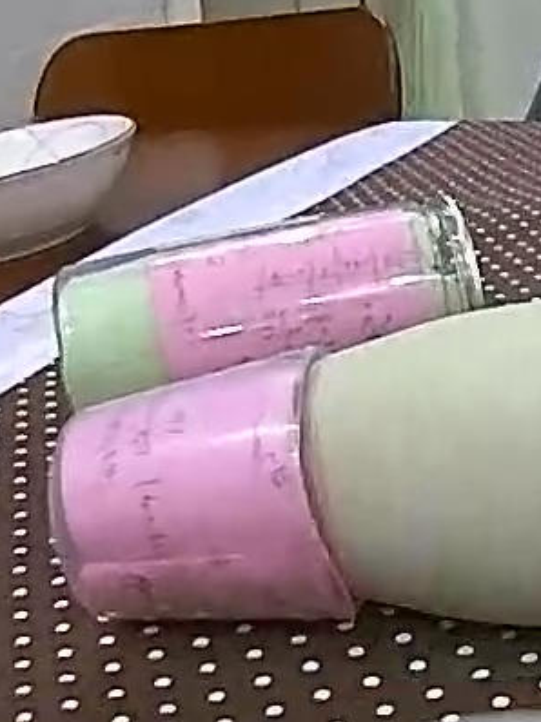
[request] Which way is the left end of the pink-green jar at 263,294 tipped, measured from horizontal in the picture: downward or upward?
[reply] Down.
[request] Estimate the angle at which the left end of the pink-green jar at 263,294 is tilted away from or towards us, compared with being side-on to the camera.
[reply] Towards by 4°.
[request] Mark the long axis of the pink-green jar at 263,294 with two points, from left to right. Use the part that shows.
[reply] 54,348 and 475,248
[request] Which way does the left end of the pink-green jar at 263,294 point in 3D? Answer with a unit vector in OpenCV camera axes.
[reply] [-0.97, 0.23, -0.07]
